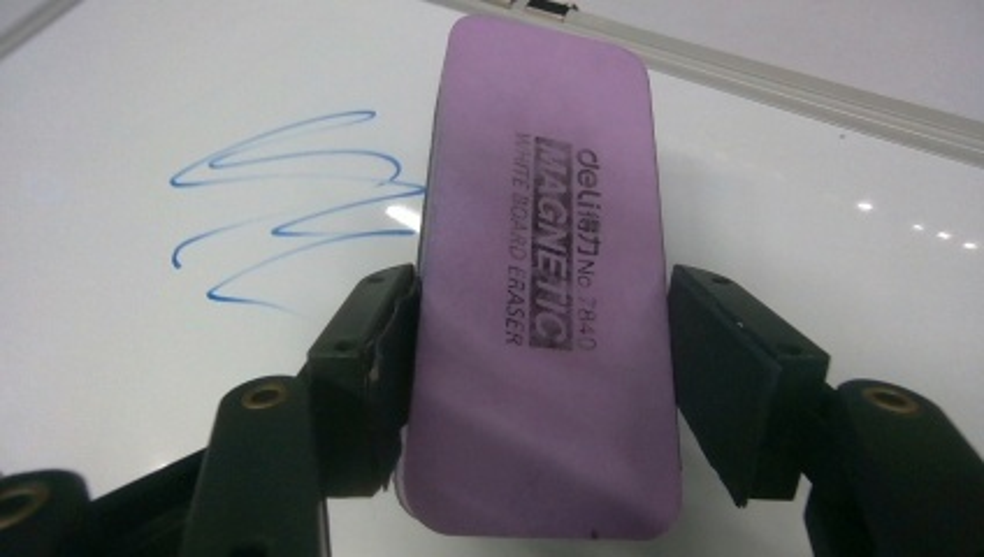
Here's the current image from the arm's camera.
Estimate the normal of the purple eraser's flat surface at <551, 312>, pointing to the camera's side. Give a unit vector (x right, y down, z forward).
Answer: (0.13, -0.32, -0.94)
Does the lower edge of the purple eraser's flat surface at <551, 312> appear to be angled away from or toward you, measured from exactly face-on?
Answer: toward me
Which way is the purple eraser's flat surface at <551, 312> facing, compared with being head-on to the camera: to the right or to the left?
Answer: to the right
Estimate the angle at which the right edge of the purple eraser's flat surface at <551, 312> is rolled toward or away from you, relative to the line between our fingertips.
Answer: away from me by 7°
